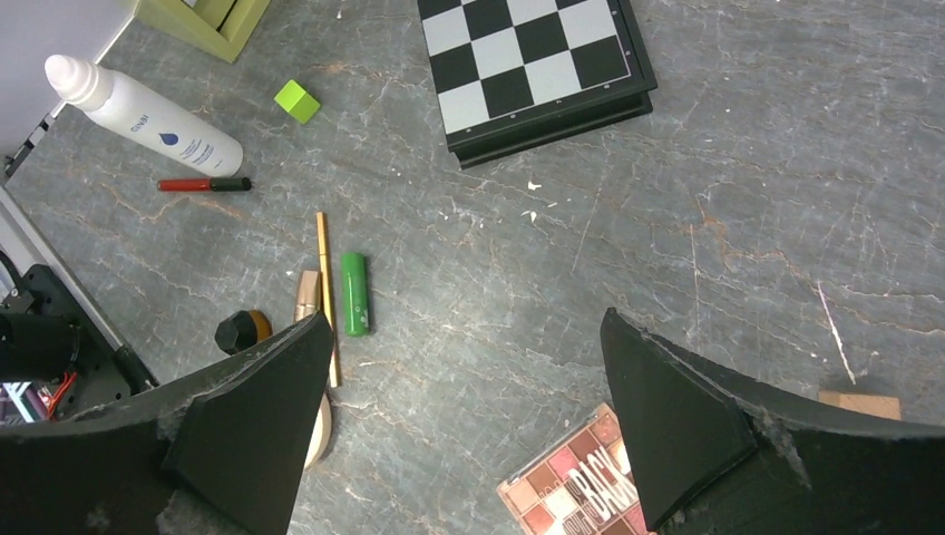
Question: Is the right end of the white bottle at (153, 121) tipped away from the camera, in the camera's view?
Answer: Yes.

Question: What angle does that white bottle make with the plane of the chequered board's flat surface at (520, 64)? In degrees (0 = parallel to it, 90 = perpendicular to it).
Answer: 86°.

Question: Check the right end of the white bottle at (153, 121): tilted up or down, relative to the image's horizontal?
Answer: Down.

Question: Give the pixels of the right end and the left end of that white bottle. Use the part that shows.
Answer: (239, 167) and (44, 63)

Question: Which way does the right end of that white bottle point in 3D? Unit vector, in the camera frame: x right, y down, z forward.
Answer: (0.30, 0.21, 0.93)

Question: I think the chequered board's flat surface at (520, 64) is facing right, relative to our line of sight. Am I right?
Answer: No.

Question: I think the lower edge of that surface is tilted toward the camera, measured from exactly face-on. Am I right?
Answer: Yes.

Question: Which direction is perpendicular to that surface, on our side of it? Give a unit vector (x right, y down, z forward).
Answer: (-0.25, -0.18, -0.95)

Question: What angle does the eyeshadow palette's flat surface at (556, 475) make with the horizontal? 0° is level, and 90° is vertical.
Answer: 3°.

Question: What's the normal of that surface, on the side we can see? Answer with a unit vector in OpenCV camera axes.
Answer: (-0.29, -0.21, -0.93)

